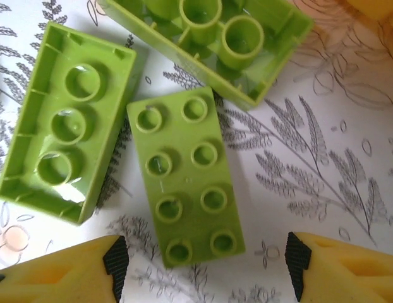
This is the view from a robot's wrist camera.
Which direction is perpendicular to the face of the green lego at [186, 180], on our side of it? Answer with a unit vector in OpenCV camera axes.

(0.01, 0.04, -1.00)

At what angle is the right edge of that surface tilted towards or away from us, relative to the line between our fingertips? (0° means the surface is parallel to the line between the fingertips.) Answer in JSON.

{"direction": "away", "degrees": 2}

